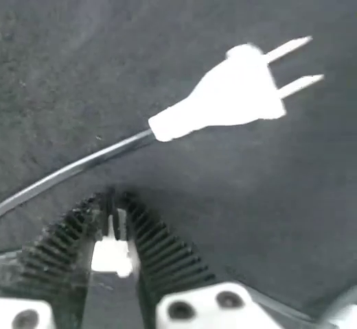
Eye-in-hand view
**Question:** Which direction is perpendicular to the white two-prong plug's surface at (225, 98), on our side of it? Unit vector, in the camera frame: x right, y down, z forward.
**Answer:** x=0.07, y=0.38, z=-0.92

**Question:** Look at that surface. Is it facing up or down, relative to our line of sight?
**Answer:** down

